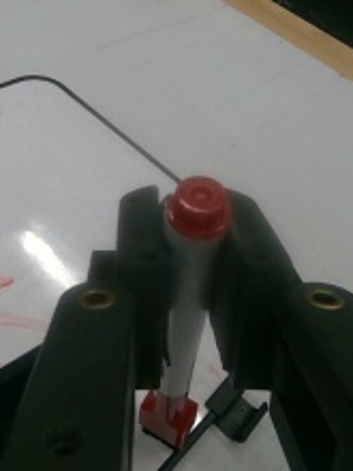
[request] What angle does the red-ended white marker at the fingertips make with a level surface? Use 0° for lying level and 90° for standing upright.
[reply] 76°
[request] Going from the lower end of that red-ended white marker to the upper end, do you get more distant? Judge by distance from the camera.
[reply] no
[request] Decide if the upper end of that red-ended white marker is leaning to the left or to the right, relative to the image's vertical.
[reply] right
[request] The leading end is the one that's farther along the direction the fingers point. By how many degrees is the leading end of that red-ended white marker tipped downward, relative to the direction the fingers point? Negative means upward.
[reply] 70
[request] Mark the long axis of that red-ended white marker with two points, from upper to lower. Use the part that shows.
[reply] (207, 177) and (166, 444)
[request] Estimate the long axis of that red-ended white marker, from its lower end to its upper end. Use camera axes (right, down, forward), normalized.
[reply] x=0.09, y=-0.76, z=-0.64
